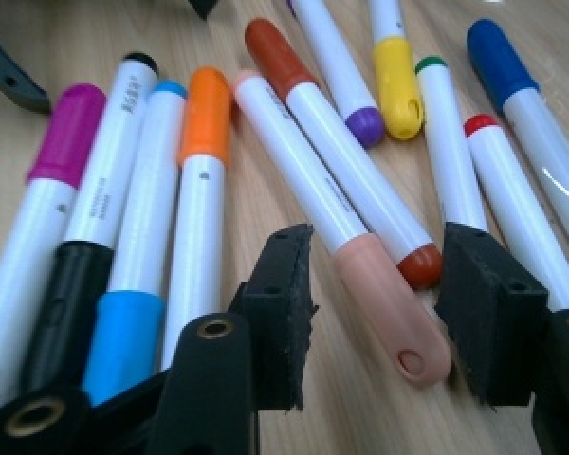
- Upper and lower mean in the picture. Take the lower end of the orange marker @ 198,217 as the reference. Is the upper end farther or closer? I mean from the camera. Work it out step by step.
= Ends: upper 212,67; lower 184,366
Axis, lower to upper (right, down, forward): (-0.01, -0.89, 0.45)
Result: Farther
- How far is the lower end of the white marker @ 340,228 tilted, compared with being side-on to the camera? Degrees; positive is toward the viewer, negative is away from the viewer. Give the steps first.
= Ends: lower 437,382; upper 242,73
Axis, upper to lower (right, down, forward): (0.42, 0.76, -0.49)
Result: 30
